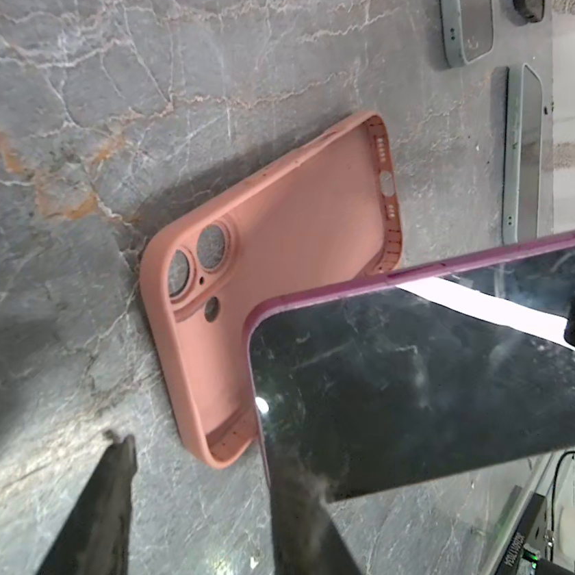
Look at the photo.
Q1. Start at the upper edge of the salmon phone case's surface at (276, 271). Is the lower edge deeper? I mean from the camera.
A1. Yep

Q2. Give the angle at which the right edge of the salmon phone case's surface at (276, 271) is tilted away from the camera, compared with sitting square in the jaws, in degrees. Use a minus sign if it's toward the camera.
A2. 43

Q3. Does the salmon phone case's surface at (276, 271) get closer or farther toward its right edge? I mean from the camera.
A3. Farther

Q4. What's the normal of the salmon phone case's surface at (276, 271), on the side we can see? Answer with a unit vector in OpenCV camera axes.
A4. [0.81, 0.11, -0.58]

